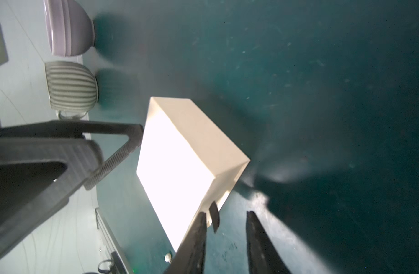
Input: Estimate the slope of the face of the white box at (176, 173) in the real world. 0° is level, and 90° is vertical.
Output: 1°
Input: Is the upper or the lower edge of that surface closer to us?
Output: upper
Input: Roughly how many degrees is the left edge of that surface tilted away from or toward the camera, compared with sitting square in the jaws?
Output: 40° away
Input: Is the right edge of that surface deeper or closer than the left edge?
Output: closer
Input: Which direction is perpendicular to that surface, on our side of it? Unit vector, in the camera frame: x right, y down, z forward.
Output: (-0.70, 0.11, -0.71)
